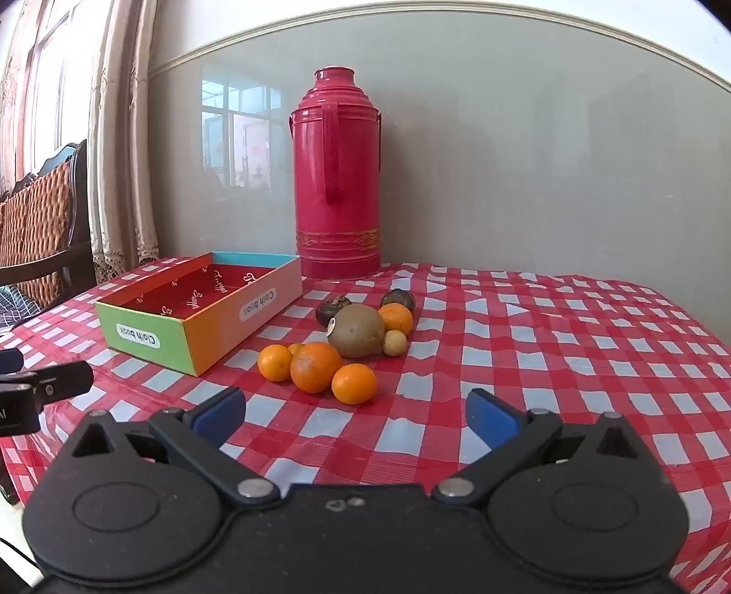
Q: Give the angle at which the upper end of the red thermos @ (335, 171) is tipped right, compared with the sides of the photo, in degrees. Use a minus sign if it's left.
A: -2
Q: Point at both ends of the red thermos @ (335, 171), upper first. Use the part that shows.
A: (333, 66) and (339, 279)
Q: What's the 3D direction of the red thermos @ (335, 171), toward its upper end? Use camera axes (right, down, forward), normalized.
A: (-0.01, -0.93, -0.36)
